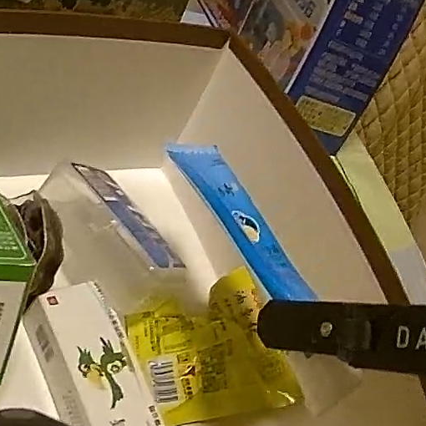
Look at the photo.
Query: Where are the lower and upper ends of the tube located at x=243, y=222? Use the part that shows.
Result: x=299, y=314 and x=179, y=134
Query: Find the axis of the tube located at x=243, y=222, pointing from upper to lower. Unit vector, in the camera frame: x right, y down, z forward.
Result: (0.57, 0.75, -0.33)
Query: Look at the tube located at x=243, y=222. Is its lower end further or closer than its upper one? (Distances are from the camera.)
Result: closer
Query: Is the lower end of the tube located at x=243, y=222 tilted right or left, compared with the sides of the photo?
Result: right
